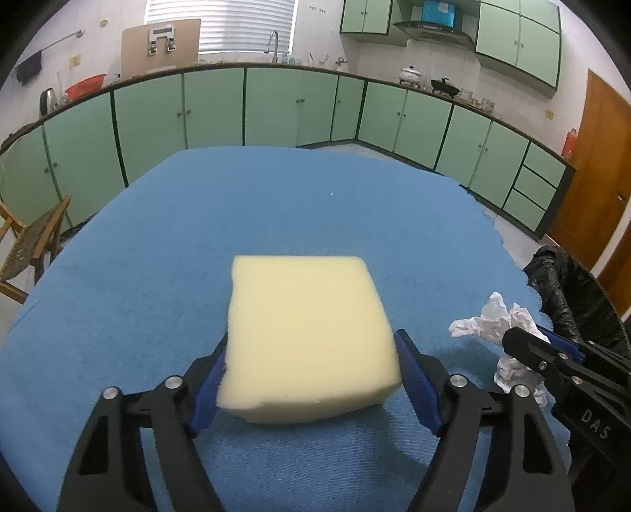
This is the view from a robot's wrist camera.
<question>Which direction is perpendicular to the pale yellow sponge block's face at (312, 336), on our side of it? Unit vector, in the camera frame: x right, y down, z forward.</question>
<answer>[0.13, -0.74, -0.66]</answer>
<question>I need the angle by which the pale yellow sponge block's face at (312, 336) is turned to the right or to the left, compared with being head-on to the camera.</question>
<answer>To the right by 8°</answer>
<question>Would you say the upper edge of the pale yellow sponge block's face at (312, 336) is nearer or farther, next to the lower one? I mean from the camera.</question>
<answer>Farther</answer>
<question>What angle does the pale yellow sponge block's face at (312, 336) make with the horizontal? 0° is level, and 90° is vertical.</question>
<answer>2°</answer>
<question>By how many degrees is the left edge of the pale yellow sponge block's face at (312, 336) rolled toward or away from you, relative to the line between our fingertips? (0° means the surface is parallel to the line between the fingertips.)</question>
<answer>Toward me by 7°</answer>
